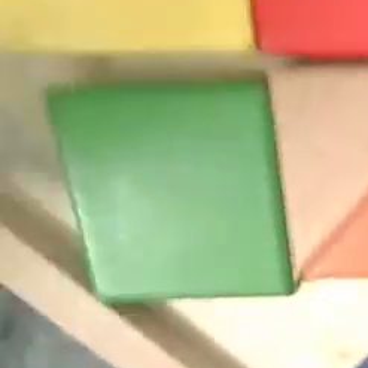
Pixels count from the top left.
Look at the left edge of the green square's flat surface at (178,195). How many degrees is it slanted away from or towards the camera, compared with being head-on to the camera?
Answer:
Away from the camera by 20°
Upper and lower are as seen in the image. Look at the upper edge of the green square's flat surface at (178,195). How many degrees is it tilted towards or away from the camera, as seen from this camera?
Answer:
Towards the camera by 13°
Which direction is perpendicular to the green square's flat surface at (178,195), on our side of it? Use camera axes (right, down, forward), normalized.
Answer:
(-0.32, 0.19, -0.93)
